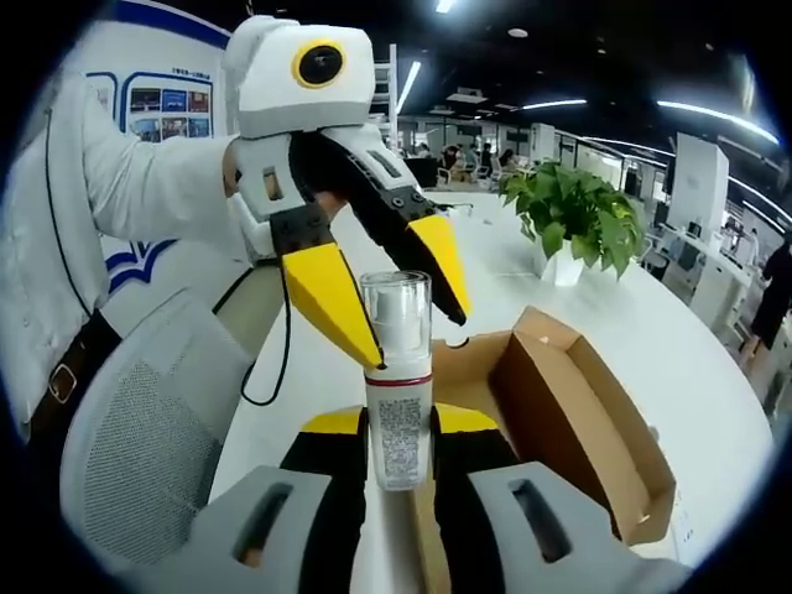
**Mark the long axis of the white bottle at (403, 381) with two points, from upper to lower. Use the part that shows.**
(404, 271) and (400, 489)

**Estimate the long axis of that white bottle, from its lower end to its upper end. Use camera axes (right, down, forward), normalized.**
(0.01, -0.99, -0.11)

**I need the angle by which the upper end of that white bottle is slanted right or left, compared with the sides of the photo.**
right by 1°

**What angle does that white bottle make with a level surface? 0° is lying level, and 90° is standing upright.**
63°

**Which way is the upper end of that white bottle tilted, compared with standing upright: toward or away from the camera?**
away from the camera

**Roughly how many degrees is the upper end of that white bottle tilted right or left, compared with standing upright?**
right by 1°

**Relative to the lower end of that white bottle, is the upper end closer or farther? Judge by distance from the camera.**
closer

